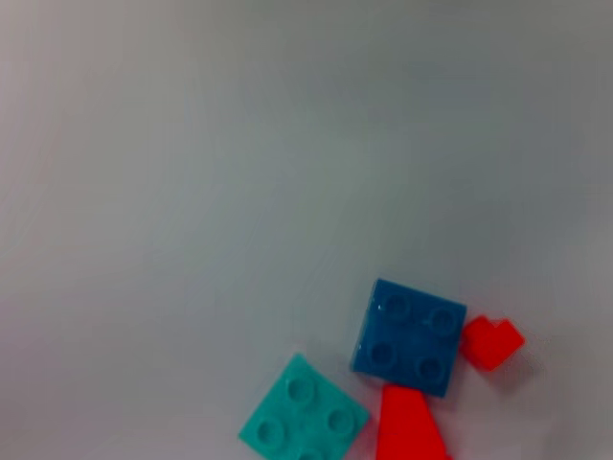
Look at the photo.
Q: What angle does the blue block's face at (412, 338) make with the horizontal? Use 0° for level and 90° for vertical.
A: 1 degree
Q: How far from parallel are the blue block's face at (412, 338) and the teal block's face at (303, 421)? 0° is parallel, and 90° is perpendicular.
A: 4 degrees
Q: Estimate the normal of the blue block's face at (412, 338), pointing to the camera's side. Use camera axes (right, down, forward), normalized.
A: [0.01, -0.19, -0.98]
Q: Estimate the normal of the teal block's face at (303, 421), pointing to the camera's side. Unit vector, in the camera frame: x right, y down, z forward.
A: [0.01, -0.26, -0.97]
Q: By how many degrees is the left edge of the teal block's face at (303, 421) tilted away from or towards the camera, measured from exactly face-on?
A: 0 degrees
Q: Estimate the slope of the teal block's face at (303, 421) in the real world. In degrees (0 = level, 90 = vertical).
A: 3 degrees
